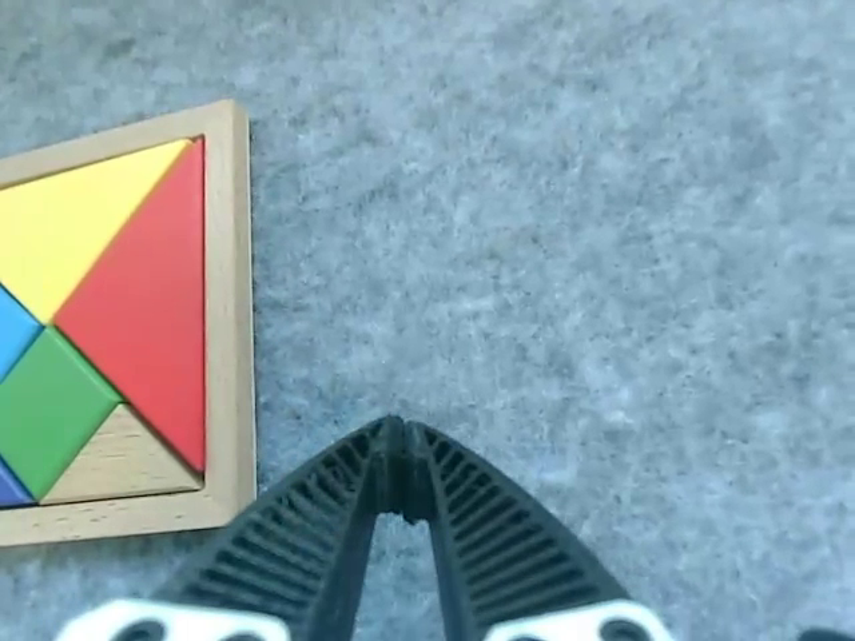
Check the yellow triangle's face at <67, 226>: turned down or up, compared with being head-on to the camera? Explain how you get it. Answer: Normal (right, down, forward): x=-0.26, y=-0.25, z=-0.93
Result: Up
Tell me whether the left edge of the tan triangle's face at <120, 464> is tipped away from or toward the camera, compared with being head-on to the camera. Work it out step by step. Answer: Normal (right, down, forward): x=-0.25, y=-0.19, z=-0.95
Result: Away from the camera
